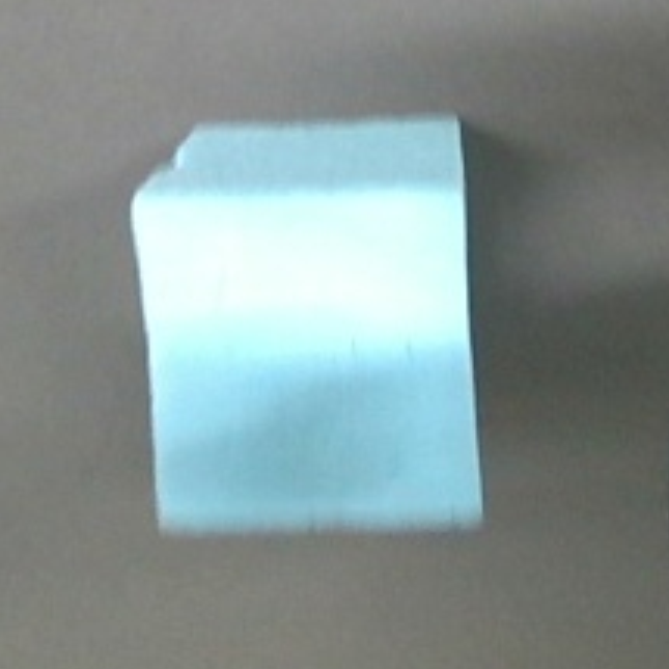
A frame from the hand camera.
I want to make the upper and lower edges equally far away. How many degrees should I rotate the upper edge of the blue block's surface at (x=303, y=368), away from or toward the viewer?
turn it away from the viewer by 22°
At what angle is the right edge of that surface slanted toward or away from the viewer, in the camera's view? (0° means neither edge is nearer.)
toward by 7°
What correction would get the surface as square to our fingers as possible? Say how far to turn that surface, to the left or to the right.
turn it right by 2°
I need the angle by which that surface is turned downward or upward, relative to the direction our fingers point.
down by 1°
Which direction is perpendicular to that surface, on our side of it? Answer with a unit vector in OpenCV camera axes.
[-0.09, 0.34, -0.94]
